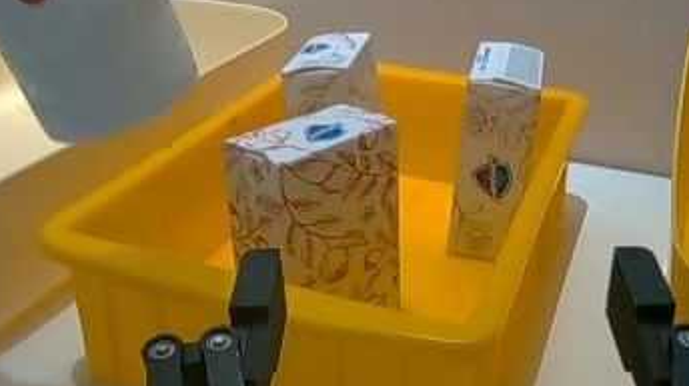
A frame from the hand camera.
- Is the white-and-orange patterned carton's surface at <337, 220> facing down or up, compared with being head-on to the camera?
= Down
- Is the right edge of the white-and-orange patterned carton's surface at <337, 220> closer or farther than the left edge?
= Farther
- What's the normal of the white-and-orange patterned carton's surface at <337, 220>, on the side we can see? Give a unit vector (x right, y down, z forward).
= x=0.60, y=0.35, z=-0.72
